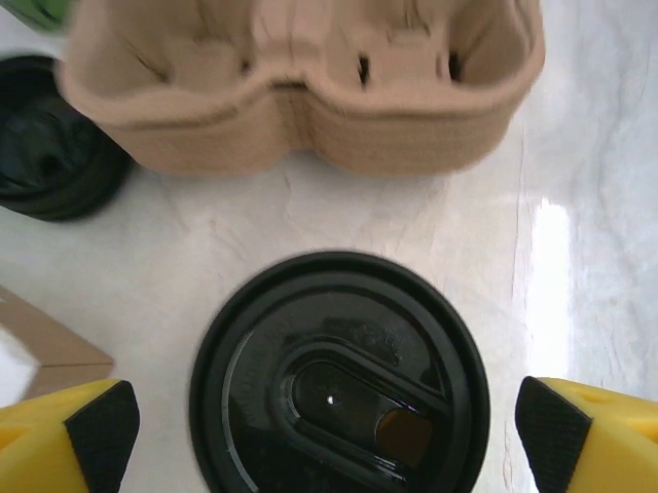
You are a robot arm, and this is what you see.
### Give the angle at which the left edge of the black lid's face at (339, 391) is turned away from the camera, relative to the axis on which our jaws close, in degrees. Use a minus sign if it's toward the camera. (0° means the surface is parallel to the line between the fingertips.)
3

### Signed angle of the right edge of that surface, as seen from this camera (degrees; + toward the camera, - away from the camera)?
1

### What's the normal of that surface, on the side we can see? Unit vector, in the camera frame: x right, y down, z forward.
(-0.04, -0.23, -0.97)

